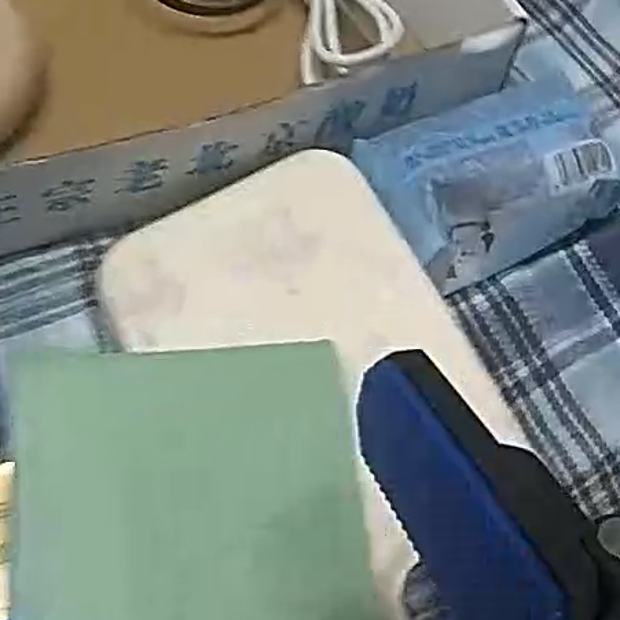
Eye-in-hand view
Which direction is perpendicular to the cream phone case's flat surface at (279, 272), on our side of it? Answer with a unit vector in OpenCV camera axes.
[0.03, -0.39, -0.92]
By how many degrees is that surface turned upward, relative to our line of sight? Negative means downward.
25
